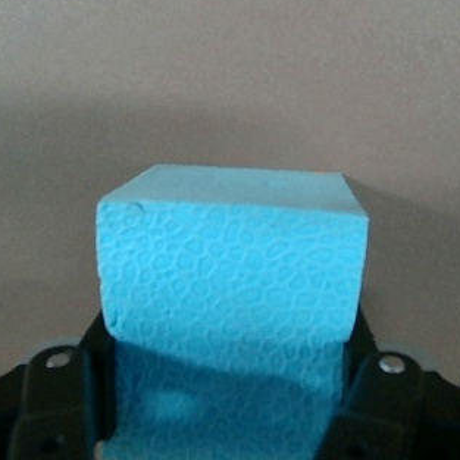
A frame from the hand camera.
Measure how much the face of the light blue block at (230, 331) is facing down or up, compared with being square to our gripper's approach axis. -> down by 1°
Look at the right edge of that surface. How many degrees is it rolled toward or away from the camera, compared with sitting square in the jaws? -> toward by 1°
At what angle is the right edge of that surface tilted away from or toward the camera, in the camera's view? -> toward by 5°
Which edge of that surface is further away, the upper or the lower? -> lower
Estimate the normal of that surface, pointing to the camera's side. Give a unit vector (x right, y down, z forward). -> x=-0.08, y=0.30, z=-0.95
